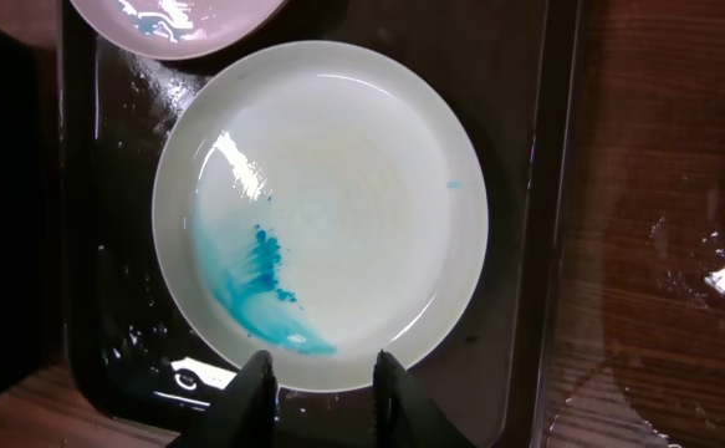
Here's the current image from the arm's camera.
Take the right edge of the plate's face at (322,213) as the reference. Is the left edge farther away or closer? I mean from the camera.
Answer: Farther away
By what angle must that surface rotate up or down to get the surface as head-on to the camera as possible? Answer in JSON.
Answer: {"turn": "up", "degrees": 5}
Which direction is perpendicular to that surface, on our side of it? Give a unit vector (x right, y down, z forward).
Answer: x=-0.18, y=0.10, z=-0.98
